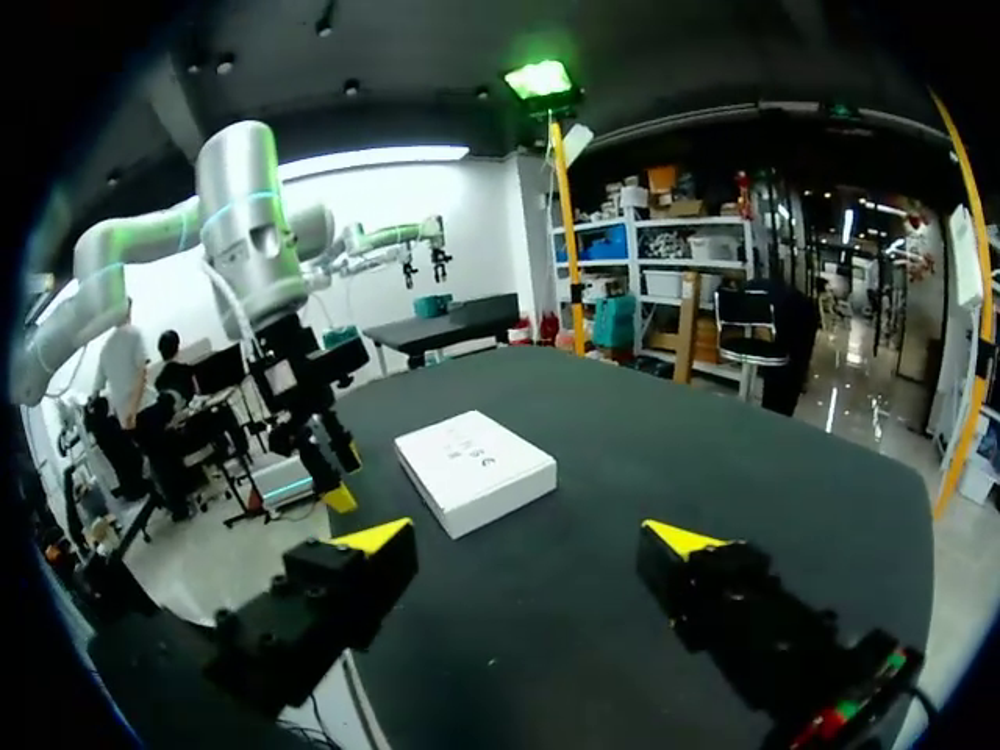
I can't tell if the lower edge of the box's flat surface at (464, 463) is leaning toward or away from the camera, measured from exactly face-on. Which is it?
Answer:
Toward
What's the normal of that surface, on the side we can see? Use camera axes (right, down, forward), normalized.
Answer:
x=-0.13, y=-0.94, z=-0.31
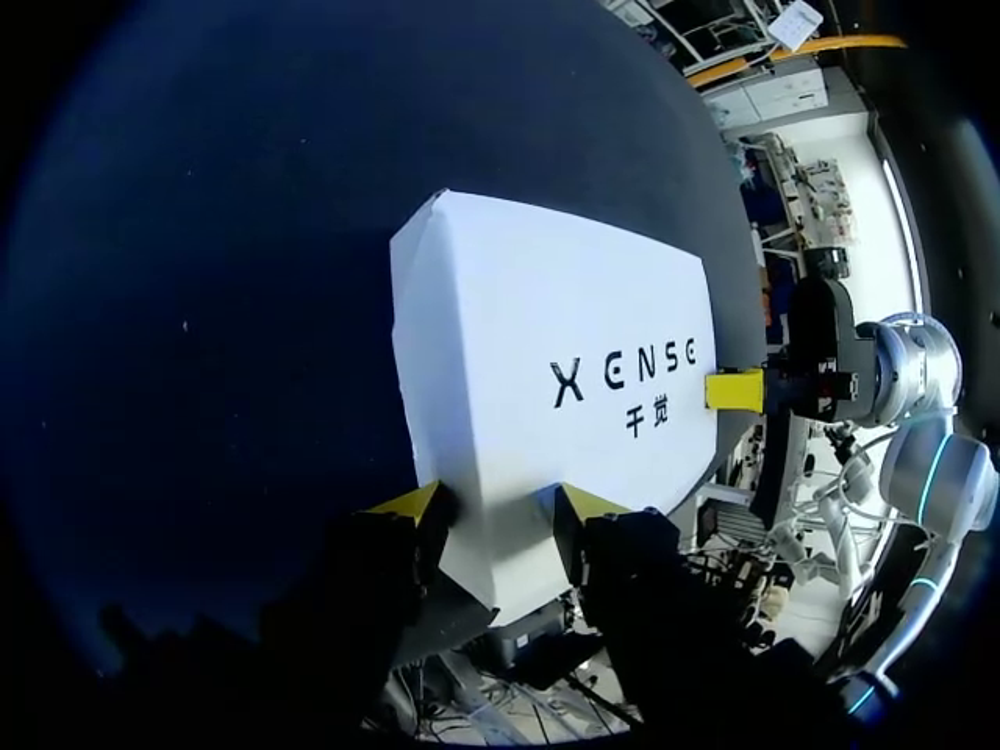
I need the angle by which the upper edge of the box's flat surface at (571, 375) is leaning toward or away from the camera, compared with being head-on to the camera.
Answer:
3 deg toward
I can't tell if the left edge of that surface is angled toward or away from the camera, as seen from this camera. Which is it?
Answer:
Toward
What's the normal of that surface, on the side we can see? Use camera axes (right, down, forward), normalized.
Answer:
x=0.55, y=0.04, z=-0.84
